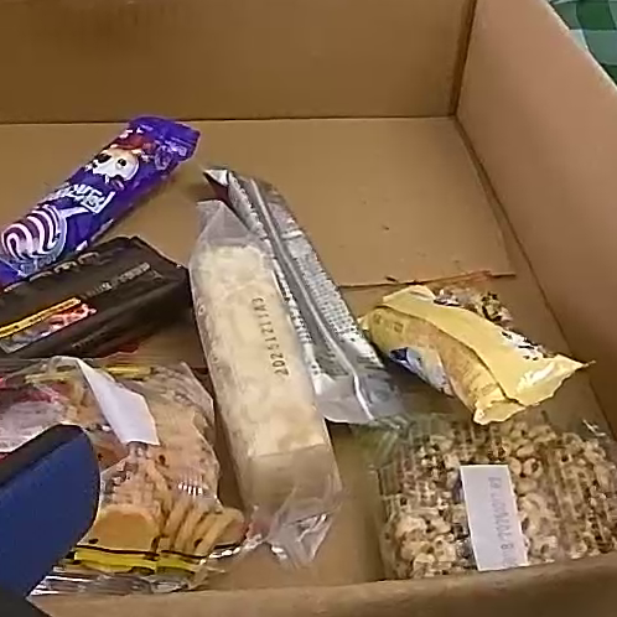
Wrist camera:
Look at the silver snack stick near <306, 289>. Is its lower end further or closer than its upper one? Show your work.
Ends: lower <378, 424>; upper <235, 153>
Axis, upper to lower (right, down, forward): (0.34, 0.66, -0.67)
Result: closer
